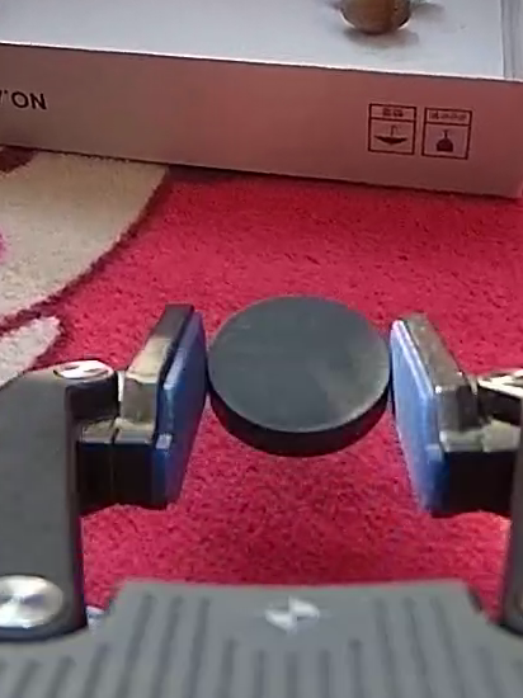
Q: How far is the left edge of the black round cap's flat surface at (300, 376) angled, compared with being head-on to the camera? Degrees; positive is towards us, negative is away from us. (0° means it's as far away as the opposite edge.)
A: -5
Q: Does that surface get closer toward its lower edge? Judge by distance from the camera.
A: yes
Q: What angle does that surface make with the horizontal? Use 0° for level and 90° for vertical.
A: 6°
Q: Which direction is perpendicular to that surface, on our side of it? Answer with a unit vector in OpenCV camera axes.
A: [-0.09, -0.63, -0.77]
